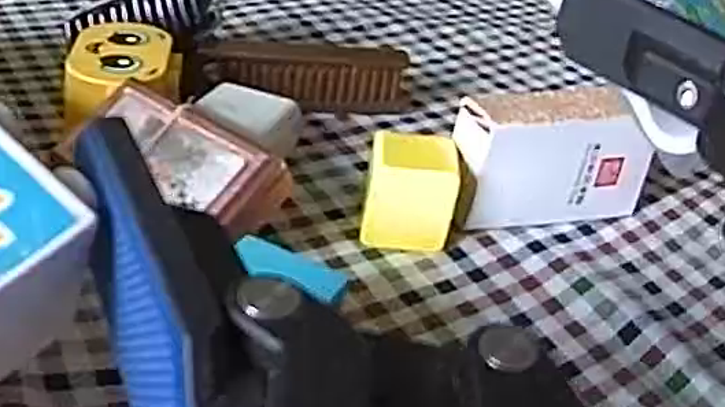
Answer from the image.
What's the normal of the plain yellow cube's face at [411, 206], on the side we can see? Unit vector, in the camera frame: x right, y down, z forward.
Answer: [0.04, 0.47, -0.88]
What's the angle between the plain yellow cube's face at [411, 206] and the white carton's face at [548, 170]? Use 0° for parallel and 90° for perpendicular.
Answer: 15 degrees
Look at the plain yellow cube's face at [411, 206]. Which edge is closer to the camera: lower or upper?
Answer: upper
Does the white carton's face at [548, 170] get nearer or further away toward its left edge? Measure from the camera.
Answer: nearer
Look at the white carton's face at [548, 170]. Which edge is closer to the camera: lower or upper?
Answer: upper
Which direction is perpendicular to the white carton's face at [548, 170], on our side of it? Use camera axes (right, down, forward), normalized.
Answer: [0.27, 0.56, -0.78]
